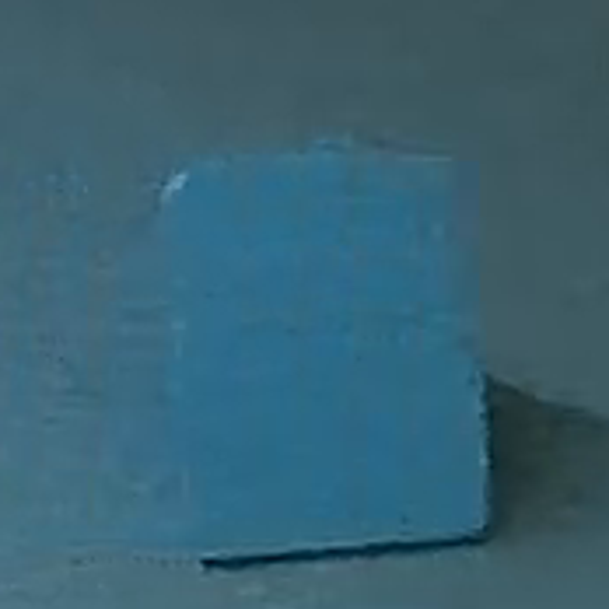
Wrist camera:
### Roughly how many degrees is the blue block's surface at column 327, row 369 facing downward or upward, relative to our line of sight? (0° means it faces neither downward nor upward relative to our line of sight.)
8 deg upward.

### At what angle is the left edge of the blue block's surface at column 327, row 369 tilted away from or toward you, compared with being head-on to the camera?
5 deg toward me.

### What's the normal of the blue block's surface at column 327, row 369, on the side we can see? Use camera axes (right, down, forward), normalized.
x=0.08, y=-0.17, z=-0.98

